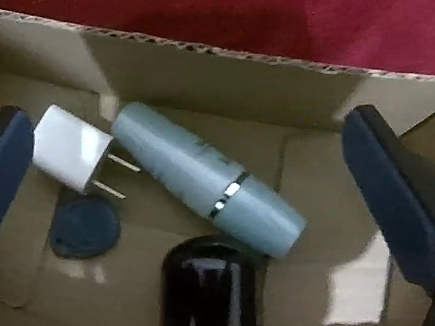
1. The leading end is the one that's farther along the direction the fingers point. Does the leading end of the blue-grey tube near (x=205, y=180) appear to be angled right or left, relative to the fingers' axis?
left
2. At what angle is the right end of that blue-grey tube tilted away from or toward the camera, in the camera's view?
9 degrees toward
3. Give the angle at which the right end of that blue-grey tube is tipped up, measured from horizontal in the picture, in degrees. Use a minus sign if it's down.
-36
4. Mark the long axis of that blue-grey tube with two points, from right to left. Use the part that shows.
(x=295, y=242) and (x=118, y=113)
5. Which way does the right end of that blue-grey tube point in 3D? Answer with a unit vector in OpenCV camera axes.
x=0.79, y=0.59, z=-0.14
